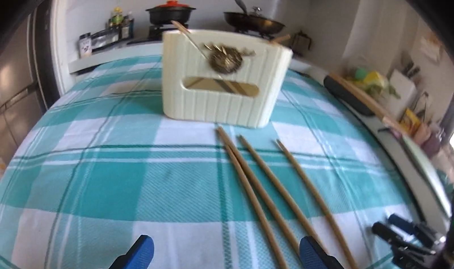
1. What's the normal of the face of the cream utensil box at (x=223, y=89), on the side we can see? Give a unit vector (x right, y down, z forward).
x=-0.01, y=0.60, z=-0.80
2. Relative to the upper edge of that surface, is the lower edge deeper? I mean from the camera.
yes
